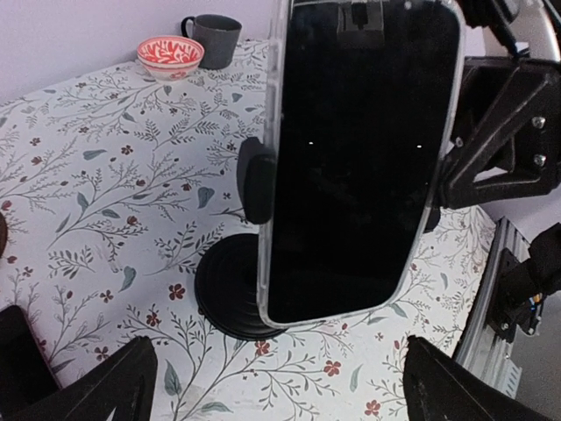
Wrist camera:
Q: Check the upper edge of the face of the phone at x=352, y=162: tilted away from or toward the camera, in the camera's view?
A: Toward the camera.
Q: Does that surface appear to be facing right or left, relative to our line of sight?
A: Right.
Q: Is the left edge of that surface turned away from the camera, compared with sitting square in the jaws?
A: No.
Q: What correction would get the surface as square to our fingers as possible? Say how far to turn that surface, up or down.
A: Turn it 3 deg up.
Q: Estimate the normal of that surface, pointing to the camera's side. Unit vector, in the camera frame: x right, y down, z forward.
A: x=0.23, y=0.48, z=-0.85
